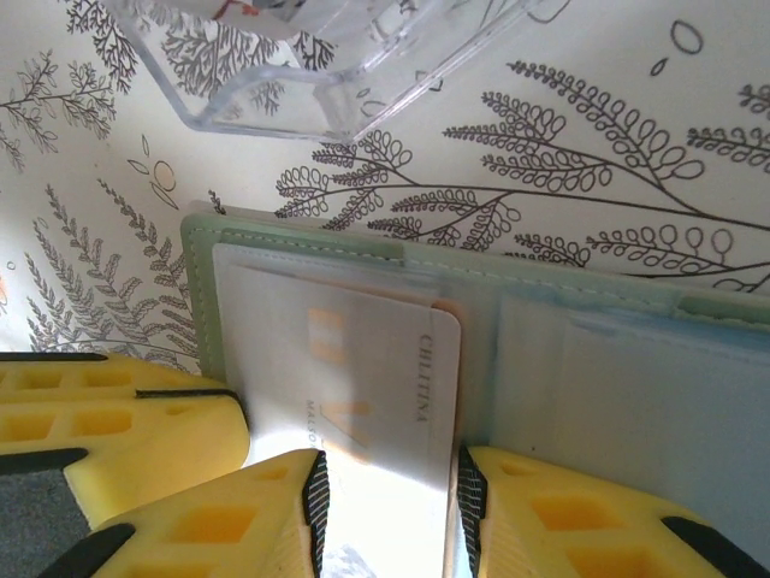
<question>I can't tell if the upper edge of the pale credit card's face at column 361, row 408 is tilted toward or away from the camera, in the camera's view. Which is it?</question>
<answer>toward</answer>
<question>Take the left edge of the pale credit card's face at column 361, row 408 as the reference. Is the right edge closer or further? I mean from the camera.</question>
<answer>closer</answer>
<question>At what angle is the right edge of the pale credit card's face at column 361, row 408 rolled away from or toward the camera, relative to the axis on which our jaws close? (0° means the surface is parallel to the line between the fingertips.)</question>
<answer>30 deg toward</answer>
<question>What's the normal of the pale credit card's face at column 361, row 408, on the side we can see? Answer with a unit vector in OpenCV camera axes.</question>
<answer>(-0.50, 0.30, -0.81)</answer>
